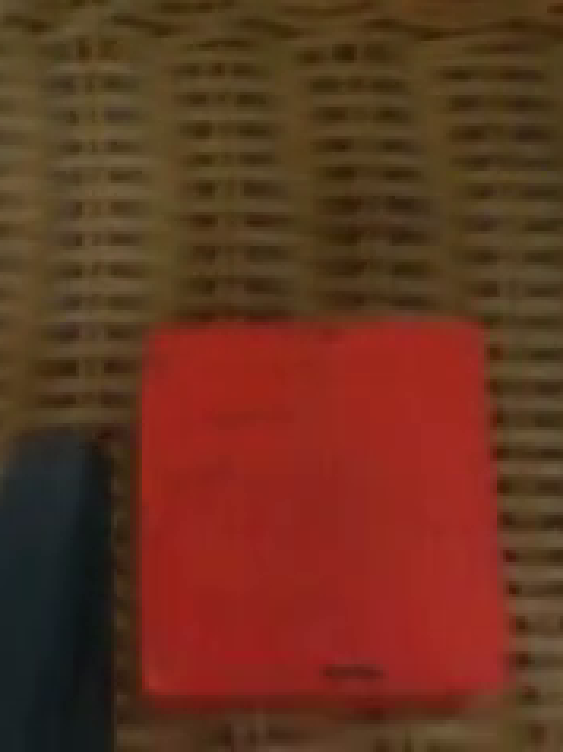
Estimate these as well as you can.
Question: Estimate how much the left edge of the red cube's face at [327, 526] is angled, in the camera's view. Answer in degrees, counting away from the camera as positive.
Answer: -4

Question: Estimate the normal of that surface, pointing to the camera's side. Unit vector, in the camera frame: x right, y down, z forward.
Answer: (0.05, -0.19, -0.98)

